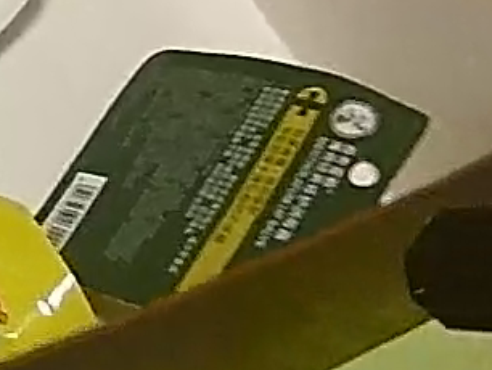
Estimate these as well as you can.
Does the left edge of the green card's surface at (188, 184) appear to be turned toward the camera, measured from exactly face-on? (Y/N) N
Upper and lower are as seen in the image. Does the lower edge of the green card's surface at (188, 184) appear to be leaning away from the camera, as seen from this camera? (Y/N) N
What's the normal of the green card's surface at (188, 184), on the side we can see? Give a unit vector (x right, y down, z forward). x=-0.37, y=-0.62, z=-0.69
